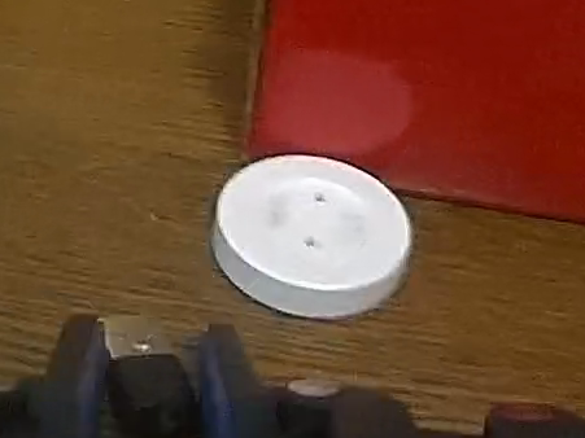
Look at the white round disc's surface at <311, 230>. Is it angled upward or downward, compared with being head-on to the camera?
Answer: Up
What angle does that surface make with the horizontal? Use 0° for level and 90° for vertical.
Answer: 2°
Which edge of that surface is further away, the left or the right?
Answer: Right
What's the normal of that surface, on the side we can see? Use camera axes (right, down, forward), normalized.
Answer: (0.15, -0.70, -0.70)
